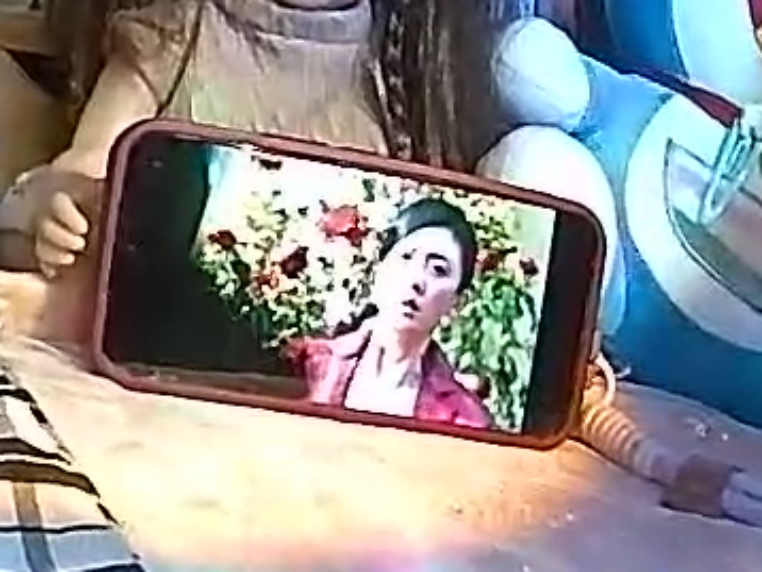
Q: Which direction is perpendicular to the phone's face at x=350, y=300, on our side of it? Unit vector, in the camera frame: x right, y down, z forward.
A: x=0.36, y=0.10, z=-0.93
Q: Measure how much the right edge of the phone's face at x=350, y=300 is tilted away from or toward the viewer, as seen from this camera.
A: Away by 20 deg
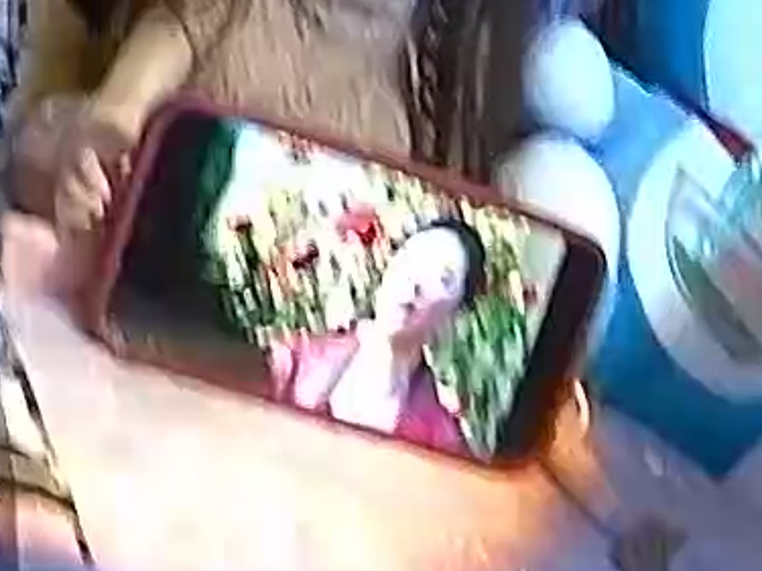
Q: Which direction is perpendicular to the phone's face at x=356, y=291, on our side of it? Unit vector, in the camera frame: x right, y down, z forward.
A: x=0.37, y=0.22, z=-0.90
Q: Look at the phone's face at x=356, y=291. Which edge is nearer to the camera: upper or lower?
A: Upper
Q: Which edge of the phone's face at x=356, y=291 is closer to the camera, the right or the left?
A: Left
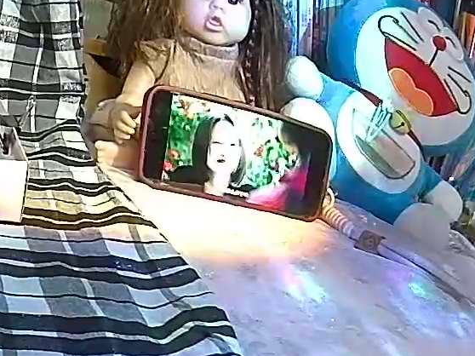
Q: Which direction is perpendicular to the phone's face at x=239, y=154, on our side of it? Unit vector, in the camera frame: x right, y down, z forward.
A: x=0.41, y=0.15, z=-0.90
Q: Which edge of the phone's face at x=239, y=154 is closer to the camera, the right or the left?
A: Left
